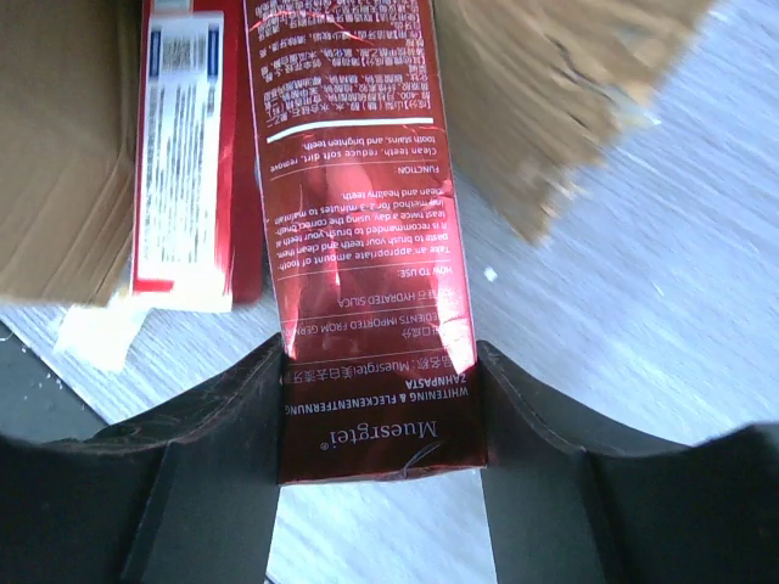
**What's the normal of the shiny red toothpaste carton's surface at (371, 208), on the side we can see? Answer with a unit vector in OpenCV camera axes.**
x=0.12, y=-0.14, z=-0.98

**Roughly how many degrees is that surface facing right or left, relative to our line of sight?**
Right by 5 deg.

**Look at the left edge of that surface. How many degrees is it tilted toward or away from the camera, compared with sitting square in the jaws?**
Toward by 7 deg.

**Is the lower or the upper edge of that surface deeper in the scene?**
Upper.

